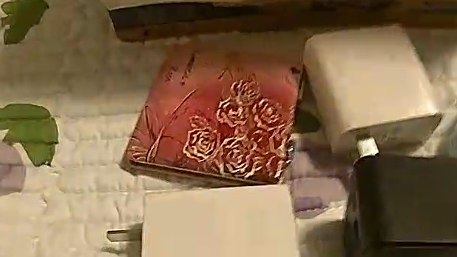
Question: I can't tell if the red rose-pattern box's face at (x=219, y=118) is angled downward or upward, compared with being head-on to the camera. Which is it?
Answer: upward

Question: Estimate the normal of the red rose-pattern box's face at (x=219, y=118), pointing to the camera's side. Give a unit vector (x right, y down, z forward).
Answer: (-0.04, -0.61, -0.79)

